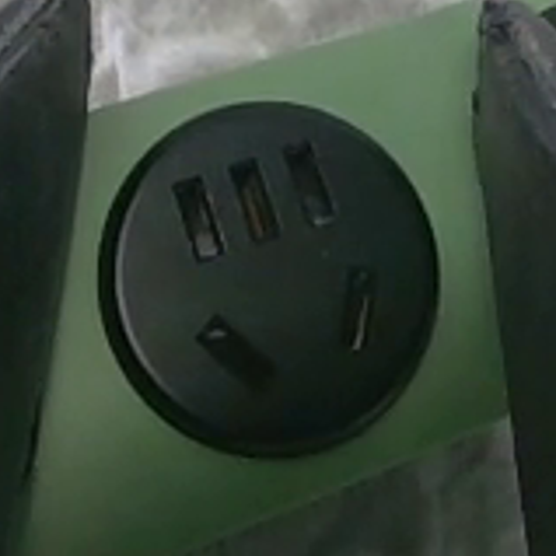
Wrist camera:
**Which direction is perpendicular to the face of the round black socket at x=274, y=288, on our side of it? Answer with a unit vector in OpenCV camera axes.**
[0.18, -0.27, -0.95]

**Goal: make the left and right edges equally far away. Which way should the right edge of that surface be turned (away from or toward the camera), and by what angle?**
turn it 11 deg toward the camera

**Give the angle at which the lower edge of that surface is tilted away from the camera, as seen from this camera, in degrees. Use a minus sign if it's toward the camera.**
-15

